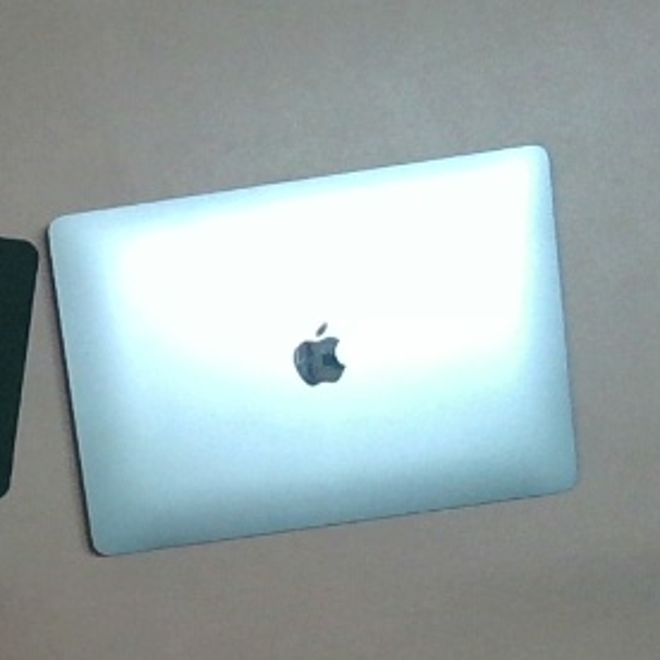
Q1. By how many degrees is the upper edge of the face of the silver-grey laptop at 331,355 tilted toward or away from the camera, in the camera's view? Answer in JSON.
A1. {"direction": "away", "degrees": 2}

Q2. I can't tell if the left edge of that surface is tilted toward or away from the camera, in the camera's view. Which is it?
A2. Toward.

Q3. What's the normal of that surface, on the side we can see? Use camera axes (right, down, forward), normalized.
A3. x=0.28, y=-0.06, z=-0.96

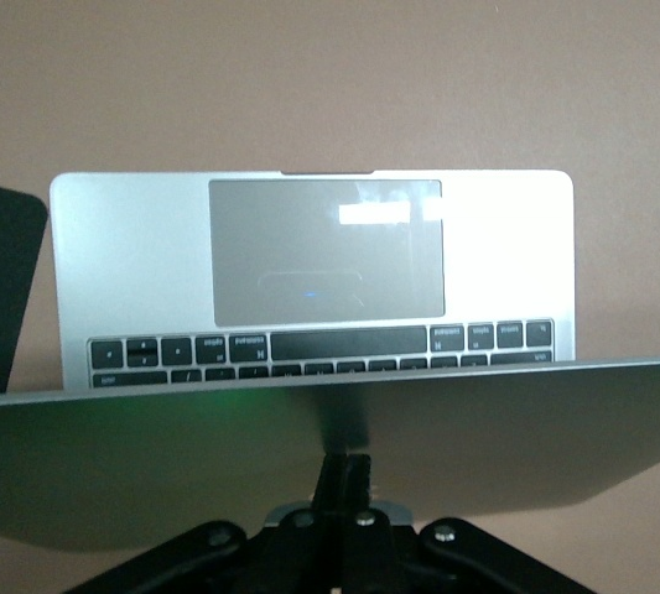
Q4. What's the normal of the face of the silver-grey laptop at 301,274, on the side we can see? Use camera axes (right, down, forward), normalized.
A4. x=0.03, y=0.01, z=-1.00

